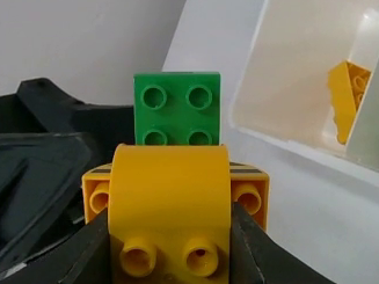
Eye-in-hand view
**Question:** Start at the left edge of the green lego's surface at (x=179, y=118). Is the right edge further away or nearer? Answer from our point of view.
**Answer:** nearer

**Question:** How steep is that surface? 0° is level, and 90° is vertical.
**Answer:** 49°

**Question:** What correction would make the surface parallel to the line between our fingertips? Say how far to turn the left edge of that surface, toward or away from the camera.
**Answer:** turn it toward the camera by 9°

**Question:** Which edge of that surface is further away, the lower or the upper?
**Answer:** the upper edge

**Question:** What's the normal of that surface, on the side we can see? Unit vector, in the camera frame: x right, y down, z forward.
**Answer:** [-0.18, -0.15, -0.97]

